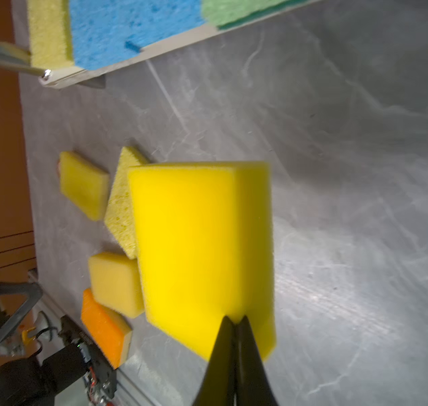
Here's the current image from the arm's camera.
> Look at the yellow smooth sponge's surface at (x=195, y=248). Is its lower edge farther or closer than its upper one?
Farther
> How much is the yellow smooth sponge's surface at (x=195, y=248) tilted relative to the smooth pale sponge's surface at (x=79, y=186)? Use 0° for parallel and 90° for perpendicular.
6 degrees
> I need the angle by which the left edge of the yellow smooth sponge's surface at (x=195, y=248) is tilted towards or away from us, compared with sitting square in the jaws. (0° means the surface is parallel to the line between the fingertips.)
37 degrees away
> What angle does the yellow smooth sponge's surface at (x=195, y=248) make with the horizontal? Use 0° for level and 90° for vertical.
4 degrees
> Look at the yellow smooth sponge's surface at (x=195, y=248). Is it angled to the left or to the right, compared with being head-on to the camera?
Left
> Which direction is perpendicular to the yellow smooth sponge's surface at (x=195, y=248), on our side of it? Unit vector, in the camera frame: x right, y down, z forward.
(-0.67, 0.15, -0.73)
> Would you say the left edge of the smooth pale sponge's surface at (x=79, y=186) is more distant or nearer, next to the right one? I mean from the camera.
More distant
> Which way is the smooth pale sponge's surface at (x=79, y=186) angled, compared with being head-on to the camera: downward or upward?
Down
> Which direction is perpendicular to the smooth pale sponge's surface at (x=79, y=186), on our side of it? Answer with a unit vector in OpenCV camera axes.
(-0.59, 0.15, -0.79)
